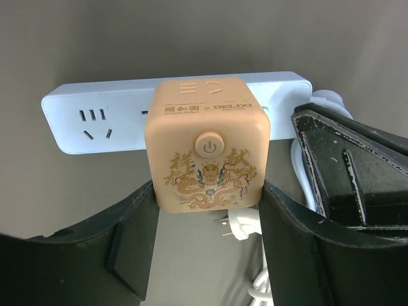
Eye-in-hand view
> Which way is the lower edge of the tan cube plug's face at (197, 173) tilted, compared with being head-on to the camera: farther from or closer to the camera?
Farther.
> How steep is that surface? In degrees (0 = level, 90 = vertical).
13 degrees.
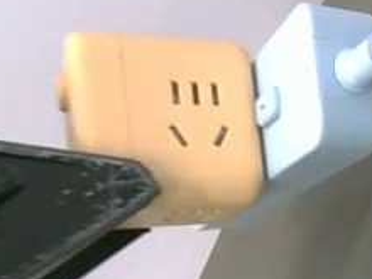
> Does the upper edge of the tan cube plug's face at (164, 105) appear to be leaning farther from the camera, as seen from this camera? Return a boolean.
True
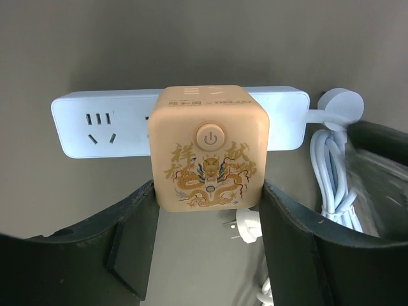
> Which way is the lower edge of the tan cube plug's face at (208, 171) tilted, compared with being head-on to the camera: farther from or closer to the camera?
Farther.
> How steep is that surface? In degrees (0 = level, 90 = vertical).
9 degrees.
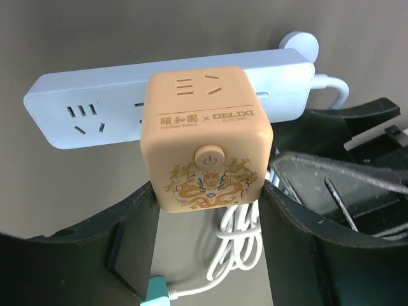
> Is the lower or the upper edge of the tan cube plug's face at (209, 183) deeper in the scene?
Lower.
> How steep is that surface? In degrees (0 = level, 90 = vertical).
20 degrees.
